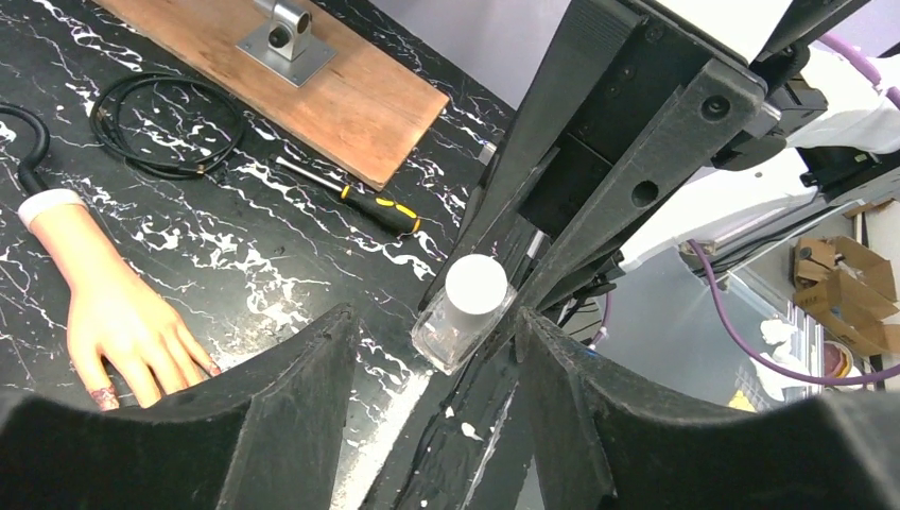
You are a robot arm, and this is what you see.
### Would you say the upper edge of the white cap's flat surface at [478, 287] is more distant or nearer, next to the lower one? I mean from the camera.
More distant.

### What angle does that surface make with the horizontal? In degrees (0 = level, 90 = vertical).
25°.

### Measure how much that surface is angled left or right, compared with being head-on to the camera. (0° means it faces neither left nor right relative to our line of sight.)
Right by 6°.

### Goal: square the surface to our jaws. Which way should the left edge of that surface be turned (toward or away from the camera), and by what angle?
Turn it away from the camera by 1°.

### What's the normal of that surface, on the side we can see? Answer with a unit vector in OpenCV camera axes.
(0.04, -0.24, -0.97)

